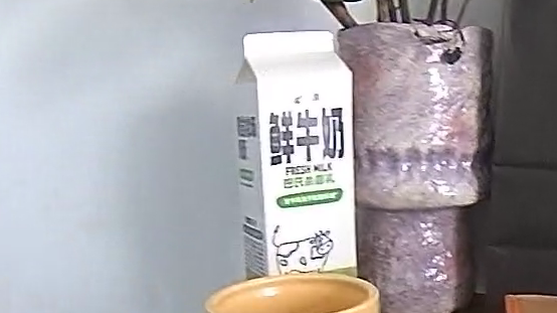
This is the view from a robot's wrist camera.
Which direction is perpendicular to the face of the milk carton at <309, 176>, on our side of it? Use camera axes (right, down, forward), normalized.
x=0.30, y=0.05, z=-0.95
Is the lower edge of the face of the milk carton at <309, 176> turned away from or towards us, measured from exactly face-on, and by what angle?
5 degrees away
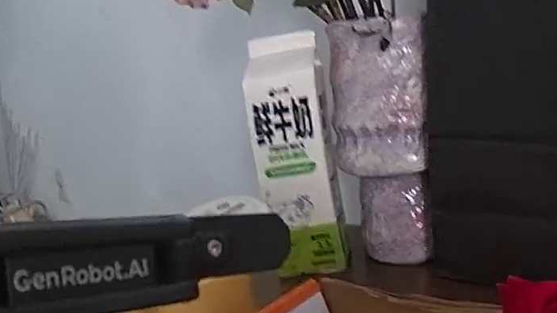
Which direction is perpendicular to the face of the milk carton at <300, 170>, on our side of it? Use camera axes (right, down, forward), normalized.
x=-0.20, y=0.19, z=-0.96
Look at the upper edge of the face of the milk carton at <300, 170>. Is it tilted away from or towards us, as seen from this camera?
Towards
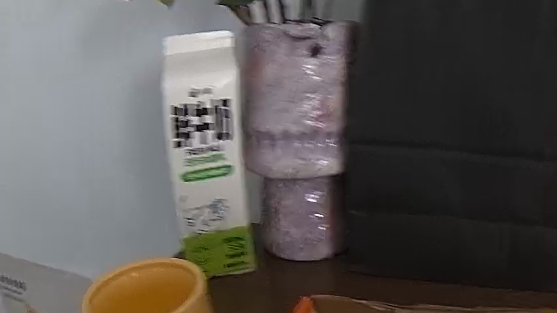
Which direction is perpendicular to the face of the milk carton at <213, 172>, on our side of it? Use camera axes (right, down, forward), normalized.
x=0.19, y=0.22, z=-0.96
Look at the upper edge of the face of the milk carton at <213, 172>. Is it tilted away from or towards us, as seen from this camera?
Towards
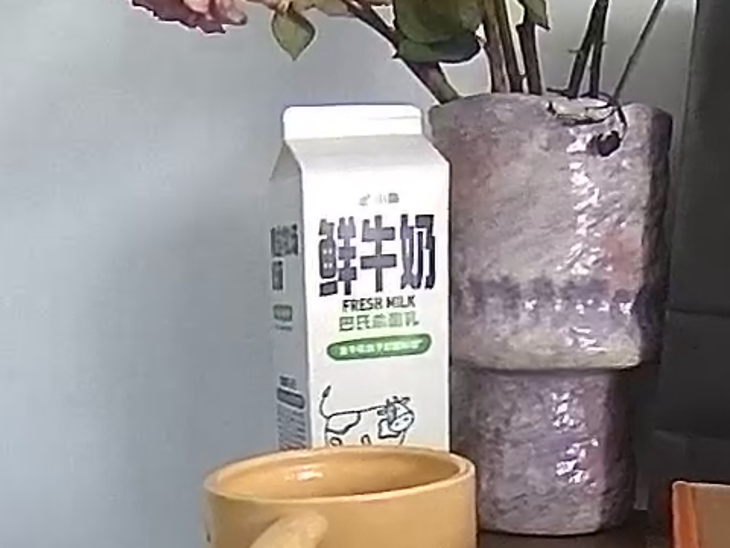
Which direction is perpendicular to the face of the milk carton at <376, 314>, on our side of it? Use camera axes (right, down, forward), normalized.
x=0.31, y=0.00, z=-0.95
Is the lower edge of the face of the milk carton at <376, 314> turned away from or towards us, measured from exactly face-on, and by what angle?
2 degrees away
